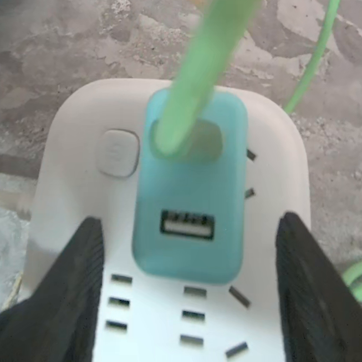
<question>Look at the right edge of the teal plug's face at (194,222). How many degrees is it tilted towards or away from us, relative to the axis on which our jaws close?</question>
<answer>towards by 8 degrees</answer>
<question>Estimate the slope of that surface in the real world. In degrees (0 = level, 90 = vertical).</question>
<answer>4 degrees</answer>
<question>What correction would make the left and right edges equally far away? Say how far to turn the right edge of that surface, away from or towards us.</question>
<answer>turn it away from us by 6 degrees</answer>
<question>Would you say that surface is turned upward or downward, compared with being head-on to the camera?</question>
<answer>down</answer>
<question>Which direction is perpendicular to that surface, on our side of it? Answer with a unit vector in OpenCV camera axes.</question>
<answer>[-0.13, 0.16, -0.98]</answer>
